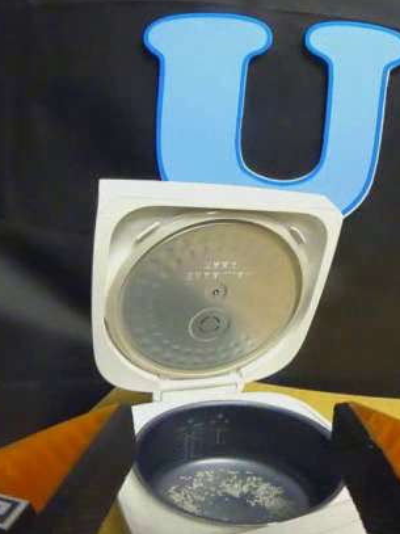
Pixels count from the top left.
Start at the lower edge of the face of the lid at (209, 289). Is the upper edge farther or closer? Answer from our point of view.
closer
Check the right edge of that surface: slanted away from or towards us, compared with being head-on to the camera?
away
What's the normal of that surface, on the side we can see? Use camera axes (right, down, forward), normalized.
(0.31, 0.49, -0.82)
